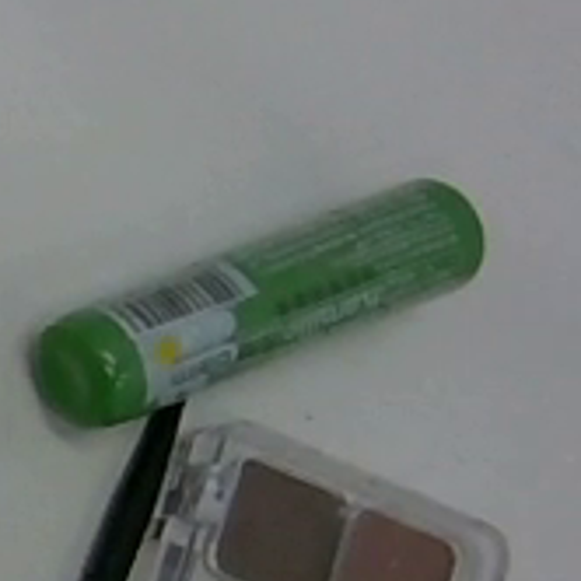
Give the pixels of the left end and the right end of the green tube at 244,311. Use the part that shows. 42,395 and 476,213
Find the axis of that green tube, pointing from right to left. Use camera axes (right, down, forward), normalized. x=-0.70, y=0.31, z=-0.64
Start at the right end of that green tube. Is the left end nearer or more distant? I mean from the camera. nearer
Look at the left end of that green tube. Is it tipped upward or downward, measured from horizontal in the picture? downward
